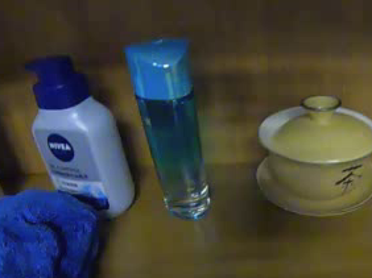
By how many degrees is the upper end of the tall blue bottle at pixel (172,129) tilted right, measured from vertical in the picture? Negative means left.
-13
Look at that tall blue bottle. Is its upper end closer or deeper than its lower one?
closer
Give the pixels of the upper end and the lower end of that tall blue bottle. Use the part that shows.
(153,40) and (195,219)
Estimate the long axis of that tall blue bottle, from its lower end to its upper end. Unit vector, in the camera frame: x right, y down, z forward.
(-0.18, -0.88, -0.43)
